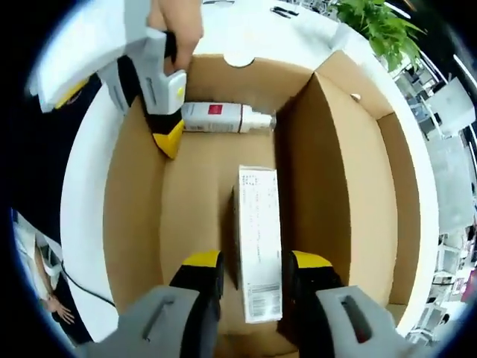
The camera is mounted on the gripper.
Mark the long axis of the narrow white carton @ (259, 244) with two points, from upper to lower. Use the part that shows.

(254, 165) and (262, 322)

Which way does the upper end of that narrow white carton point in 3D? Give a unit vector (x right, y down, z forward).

[-0.03, -0.96, 0.28]

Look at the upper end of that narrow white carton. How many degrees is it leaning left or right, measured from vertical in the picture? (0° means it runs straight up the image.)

Left by 3 degrees

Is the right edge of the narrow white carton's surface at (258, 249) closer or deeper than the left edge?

Deeper

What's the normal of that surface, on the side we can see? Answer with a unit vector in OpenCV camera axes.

[0.11, -0.28, -0.95]

